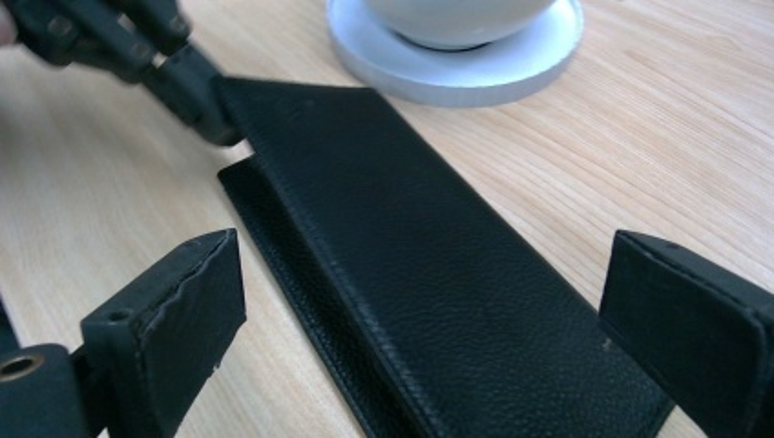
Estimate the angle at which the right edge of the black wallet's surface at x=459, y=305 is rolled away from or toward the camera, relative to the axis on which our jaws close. Away by 10°
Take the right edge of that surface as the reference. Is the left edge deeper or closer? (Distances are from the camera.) Closer
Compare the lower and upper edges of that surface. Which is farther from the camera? Upper
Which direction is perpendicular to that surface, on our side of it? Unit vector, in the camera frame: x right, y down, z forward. [0.19, -0.61, -0.77]
